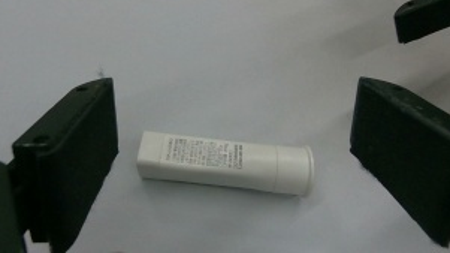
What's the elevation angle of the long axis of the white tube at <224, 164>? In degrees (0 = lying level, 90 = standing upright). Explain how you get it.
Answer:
Ends: right <313, 174>; left <138, 154>
Axis, left to right (right, down, forward): (0.99, 0.10, 0.02)
Up: (0.13, -0.49, -0.86)
Result: 4 degrees
